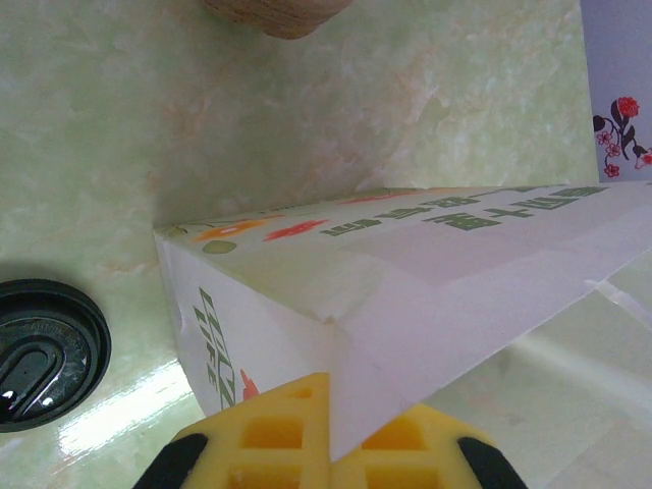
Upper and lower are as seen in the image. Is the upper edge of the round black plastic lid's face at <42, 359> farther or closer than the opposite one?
Closer
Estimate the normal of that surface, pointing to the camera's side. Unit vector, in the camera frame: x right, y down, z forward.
(0.63, 0.12, -0.77)
